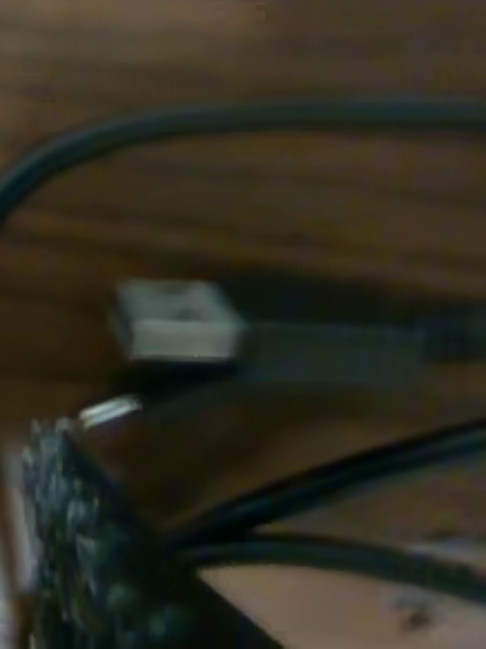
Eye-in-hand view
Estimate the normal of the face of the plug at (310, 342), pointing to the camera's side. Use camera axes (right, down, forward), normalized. (0.30, 0.17, -0.94)
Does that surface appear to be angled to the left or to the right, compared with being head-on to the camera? to the right
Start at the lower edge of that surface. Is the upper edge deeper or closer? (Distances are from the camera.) closer
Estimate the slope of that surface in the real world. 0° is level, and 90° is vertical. 1 degree
